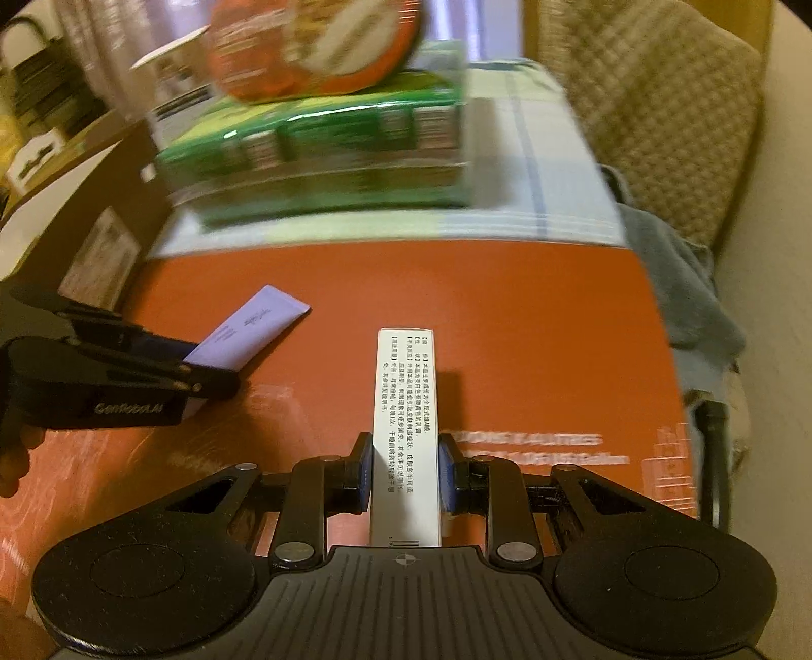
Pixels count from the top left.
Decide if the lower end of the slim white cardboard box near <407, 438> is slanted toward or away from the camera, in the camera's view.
toward
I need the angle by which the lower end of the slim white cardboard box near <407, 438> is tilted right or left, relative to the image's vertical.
0°
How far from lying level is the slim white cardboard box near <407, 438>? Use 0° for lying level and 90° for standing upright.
2°
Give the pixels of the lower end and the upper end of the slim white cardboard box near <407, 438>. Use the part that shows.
<408, 547> and <406, 328>
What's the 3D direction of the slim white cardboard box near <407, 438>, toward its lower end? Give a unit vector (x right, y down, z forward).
[0.00, 0.79, -0.61]
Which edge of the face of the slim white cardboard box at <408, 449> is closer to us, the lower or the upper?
lower
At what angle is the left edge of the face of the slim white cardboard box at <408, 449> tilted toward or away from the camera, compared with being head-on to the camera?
1° away
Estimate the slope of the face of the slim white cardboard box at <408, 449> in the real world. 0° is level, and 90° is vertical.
7°
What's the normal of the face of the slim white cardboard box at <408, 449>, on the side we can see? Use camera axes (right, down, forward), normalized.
[-0.02, -0.61, -0.79]
